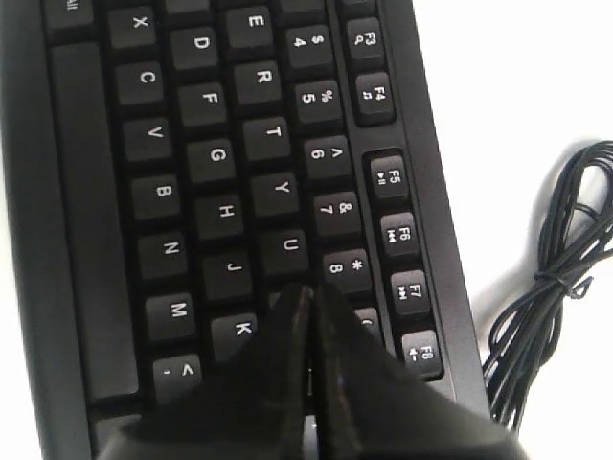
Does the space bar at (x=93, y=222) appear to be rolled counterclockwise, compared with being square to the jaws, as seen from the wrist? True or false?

True

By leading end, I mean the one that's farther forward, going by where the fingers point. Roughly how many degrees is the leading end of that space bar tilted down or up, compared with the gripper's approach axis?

65 deg up

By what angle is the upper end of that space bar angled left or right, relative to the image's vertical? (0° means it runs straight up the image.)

7 deg left

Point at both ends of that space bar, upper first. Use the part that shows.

(x=71, y=42) and (x=114, y=398)

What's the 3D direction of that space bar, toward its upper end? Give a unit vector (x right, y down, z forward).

(-0.16, -0.99, 0.04)

